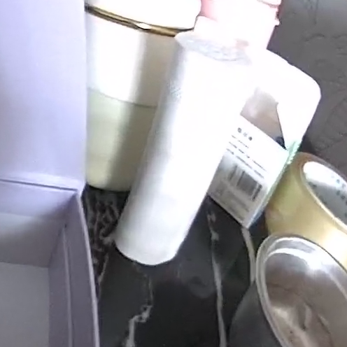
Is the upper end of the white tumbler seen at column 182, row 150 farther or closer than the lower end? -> closer
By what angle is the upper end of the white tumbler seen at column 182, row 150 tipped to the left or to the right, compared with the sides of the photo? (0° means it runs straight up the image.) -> 20 degrees to the right
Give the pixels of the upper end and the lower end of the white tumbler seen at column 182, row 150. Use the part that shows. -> column 218, row 35 and column 134, row 261
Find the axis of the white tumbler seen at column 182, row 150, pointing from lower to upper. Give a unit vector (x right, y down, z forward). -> [0.35, -0.78, -0.51]
